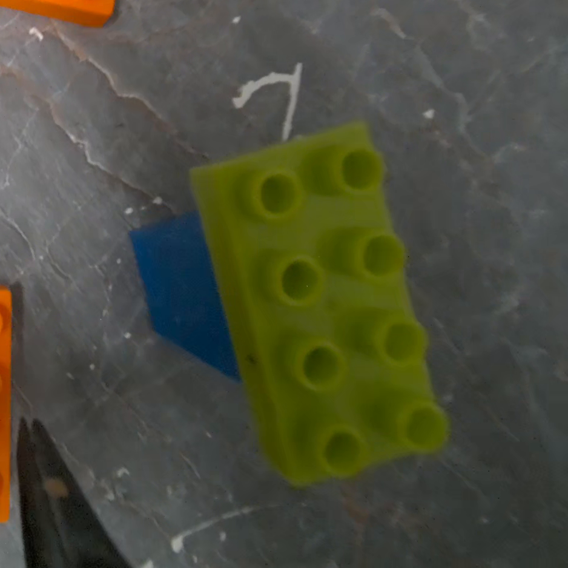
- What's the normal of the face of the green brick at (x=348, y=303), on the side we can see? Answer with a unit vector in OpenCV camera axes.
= [0.61, 0.11, -0.78]
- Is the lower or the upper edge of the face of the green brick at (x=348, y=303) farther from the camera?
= the lower edge
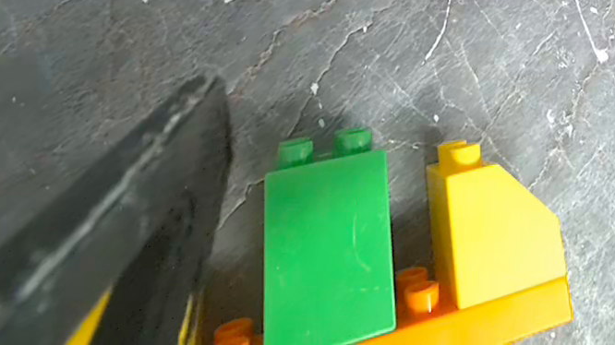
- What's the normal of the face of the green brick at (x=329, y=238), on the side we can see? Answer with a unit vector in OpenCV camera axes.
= [0.03, 0.09, -1.00]
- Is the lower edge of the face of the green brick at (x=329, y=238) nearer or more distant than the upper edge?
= more distant
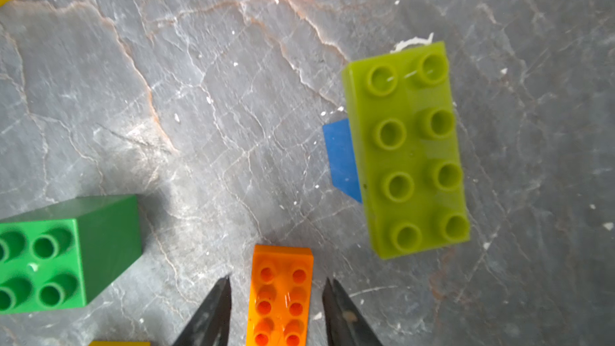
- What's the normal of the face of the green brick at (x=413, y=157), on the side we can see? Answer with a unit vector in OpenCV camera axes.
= [0.14, 0.13, -0.98]
